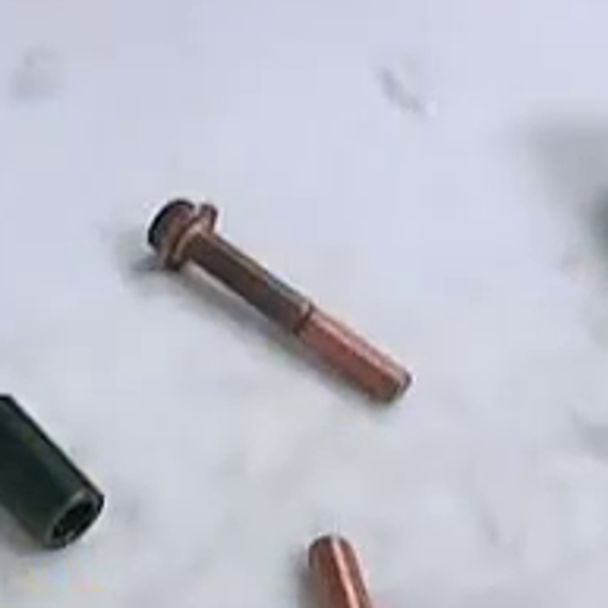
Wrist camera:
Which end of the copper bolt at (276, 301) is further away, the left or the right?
the left end

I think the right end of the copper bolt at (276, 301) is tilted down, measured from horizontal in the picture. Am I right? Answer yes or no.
yes

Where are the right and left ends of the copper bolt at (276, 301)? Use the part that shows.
(401, 395) and (158, 212)

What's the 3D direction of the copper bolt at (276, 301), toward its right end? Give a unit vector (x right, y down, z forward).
[0.75, 0.59, -0.30]

